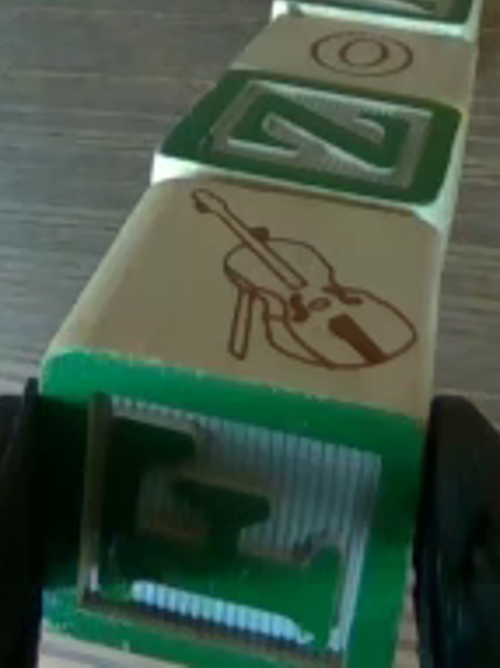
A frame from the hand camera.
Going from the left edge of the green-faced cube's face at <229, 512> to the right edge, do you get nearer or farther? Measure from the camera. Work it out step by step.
Normal (right, down, forward): x=-0.21, y=0.38, z=-0.90
Result: nearer
